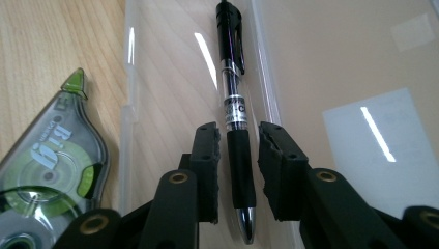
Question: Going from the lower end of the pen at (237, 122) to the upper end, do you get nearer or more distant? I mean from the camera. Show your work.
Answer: Ends: upper (226, 0); lower (247, 244)
Axis, lower to upper (right, down, forward): [-0.06, -0.95, 0.30]
Result: more distant

